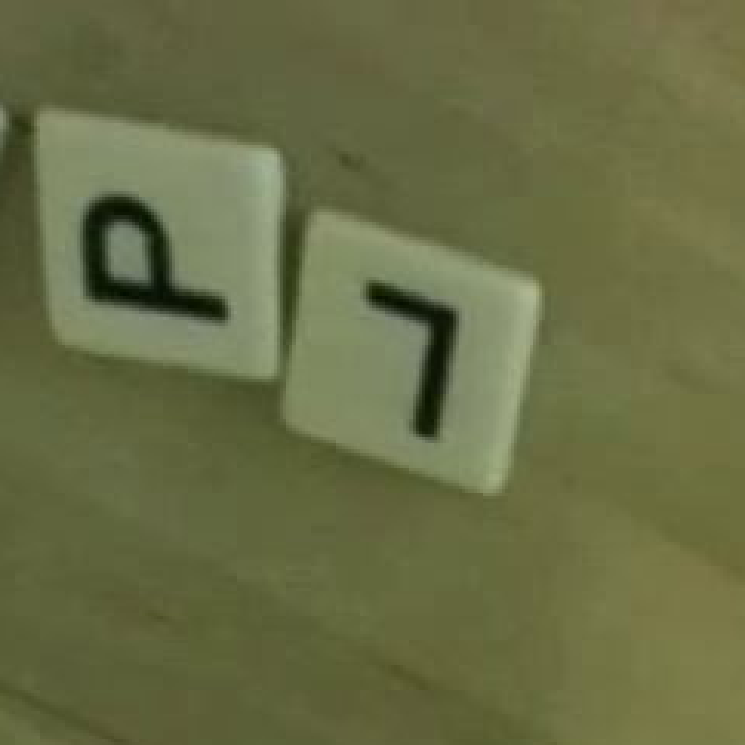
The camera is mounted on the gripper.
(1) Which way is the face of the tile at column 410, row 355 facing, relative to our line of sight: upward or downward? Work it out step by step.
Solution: Normal (right, down, forward): (-0.31, 0.20, -0.93)
Result: down
